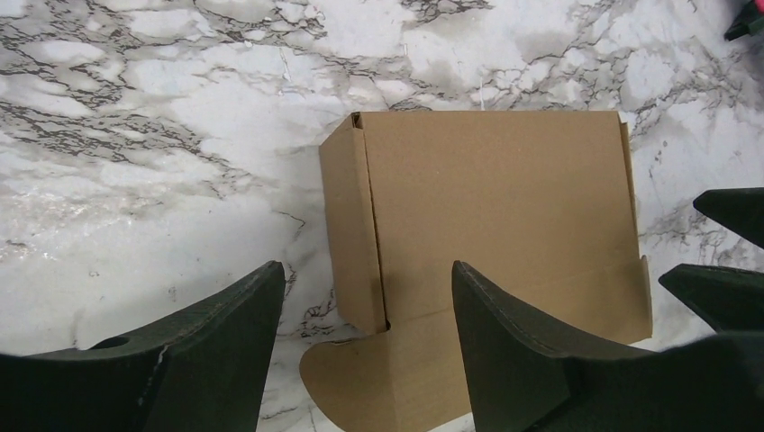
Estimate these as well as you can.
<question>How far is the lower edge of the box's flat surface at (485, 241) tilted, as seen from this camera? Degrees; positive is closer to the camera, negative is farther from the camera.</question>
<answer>0</answer>
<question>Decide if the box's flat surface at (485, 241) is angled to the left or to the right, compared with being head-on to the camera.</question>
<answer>Right.</answer>
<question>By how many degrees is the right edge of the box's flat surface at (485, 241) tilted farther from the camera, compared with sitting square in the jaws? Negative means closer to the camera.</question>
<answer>24</answer>
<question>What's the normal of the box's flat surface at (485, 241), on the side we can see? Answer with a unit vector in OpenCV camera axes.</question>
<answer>x=0.41, y=-0.06, z=-0.91</answer>
